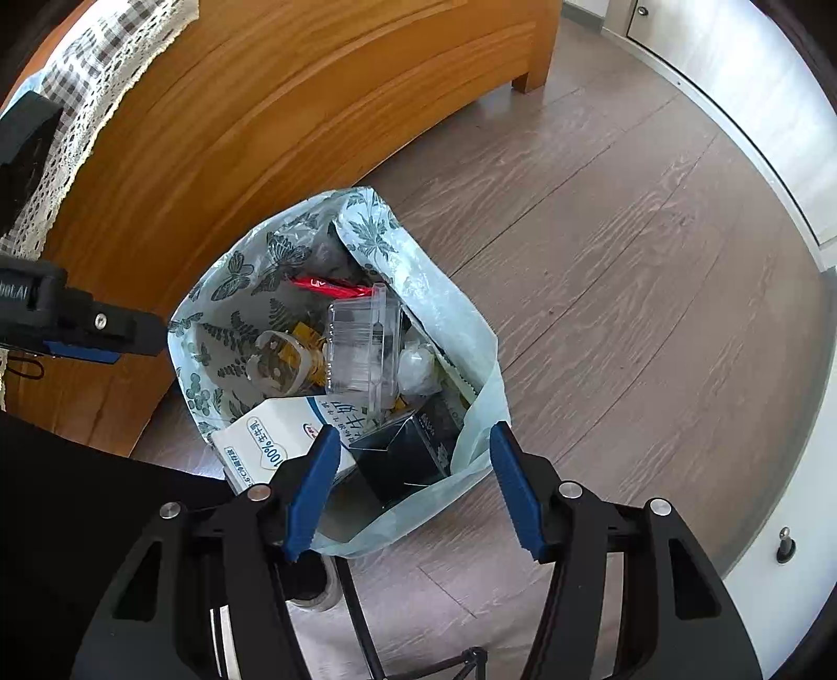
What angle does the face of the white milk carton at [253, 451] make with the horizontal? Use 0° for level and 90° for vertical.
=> 28°.
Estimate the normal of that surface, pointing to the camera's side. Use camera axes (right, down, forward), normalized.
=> x=0.21, y=-0.46, z=-0.86
